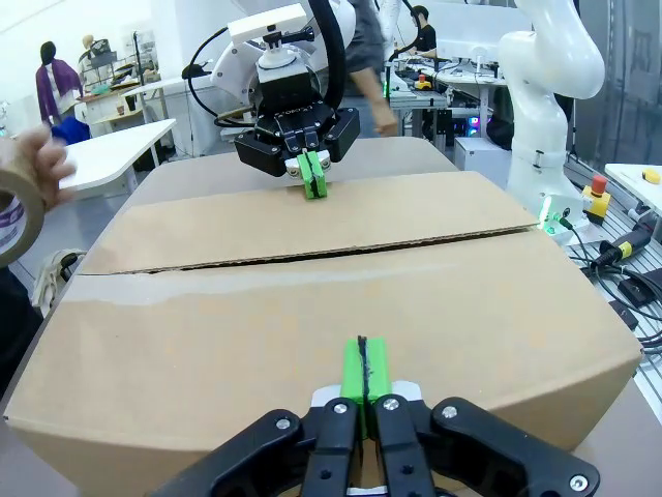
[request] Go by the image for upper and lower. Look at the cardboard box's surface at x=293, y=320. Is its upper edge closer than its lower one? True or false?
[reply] False
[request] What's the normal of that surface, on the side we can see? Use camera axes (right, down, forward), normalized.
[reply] x=-0.06, y=-0.84, z=-0.55
